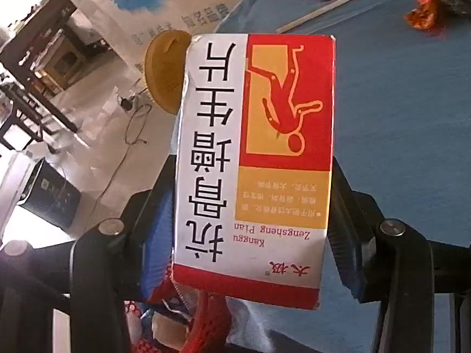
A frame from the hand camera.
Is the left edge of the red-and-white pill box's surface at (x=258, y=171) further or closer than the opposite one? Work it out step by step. Normal (right, down, forward): [-0.28, 0.10, -0.95]
Result: further
